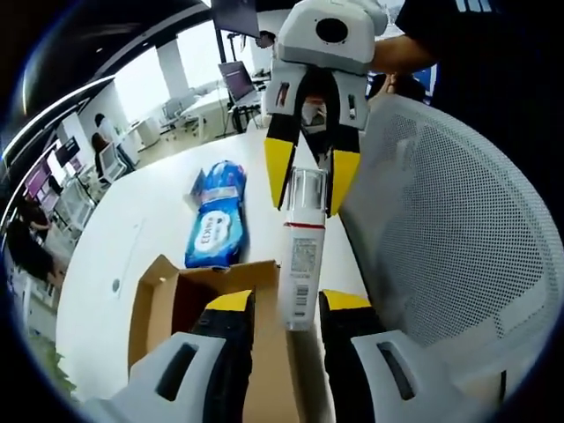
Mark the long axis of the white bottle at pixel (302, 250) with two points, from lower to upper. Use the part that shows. (293, 330) and (309, 169)
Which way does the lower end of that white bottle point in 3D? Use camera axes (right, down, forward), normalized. (-0.10, 0.99, -0.08)
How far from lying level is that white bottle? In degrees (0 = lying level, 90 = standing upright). 37 degrees
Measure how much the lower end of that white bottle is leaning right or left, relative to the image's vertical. left by 6 degrees
